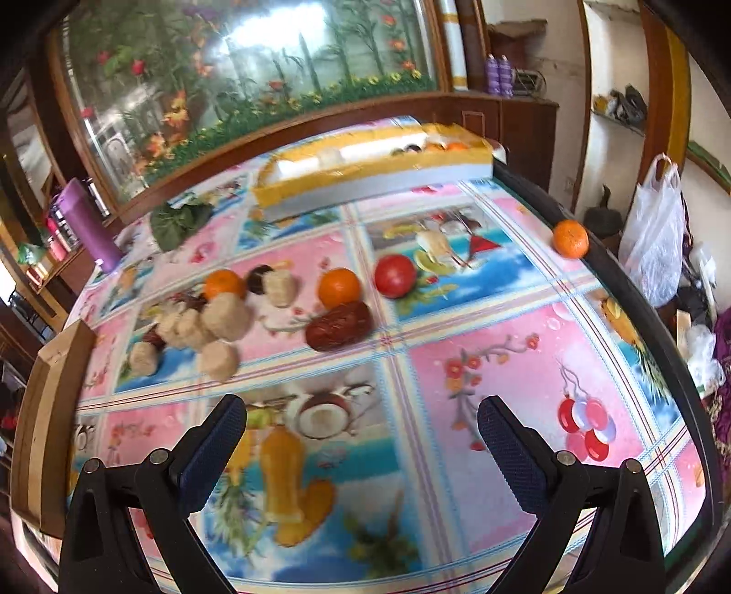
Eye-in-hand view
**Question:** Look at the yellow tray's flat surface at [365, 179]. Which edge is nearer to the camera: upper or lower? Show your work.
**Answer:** Normal (right, down, forward): (0.18, 0.78, -0.60)
Result: Upper.

